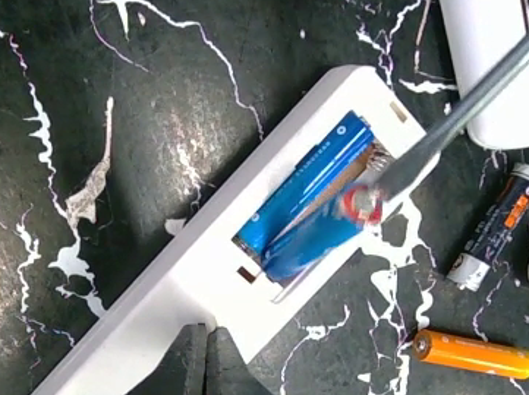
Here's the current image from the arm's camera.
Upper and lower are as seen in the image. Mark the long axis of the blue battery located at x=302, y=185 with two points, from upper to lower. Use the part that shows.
x=363, y=122 and x=244, y=246
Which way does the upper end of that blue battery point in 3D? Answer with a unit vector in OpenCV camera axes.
x=0.69, y=-0.73, z=0.03
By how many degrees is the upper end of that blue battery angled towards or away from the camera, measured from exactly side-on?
5° away from the camera
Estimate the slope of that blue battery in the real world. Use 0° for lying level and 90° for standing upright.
4°
